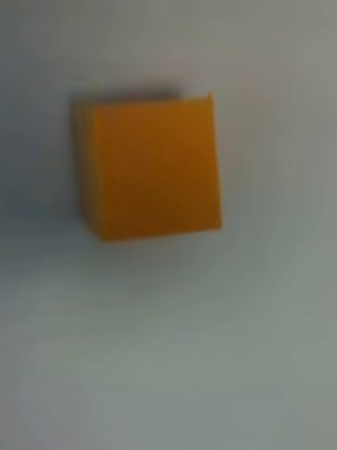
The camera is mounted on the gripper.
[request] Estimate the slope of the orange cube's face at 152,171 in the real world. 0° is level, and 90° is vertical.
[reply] 3°
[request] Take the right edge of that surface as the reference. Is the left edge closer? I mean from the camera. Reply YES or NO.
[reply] YES
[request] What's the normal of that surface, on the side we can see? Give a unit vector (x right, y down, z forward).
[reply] x=0.19, y=0.04, z=-0.98
